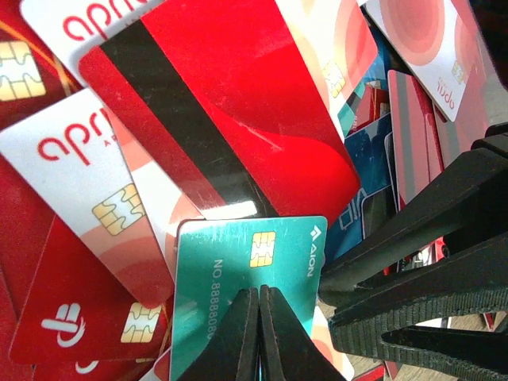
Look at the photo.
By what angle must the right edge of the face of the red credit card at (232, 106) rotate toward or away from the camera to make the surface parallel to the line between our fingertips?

Turn it toward the camera by 34 degrees

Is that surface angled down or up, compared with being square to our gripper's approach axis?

Up

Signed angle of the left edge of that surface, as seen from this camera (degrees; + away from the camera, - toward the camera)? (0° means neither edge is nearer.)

-30

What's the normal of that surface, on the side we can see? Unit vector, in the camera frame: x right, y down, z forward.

x=0.55, y=0.11, z=-0.83

